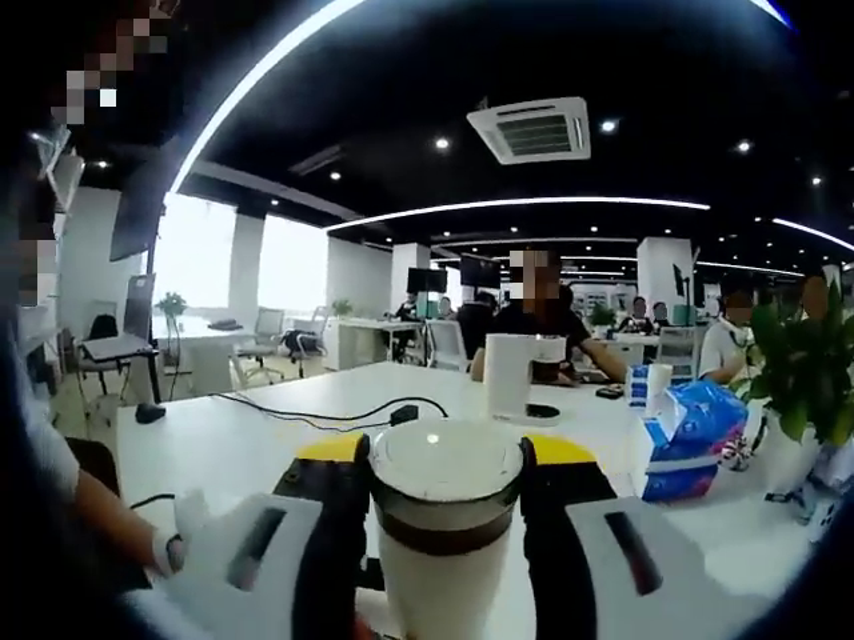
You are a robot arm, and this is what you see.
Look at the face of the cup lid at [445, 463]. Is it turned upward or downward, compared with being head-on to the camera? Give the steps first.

Normal (right, down, forward): x=0.06, y=-0.95, z=-0.31
Result: upward

